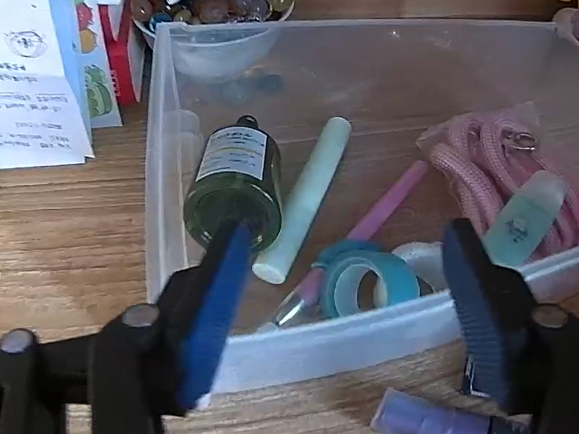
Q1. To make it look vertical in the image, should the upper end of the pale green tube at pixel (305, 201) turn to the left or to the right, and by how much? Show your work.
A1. Ends: upper (342, 117); lower (269, 284)
Result: turn it left by 24°

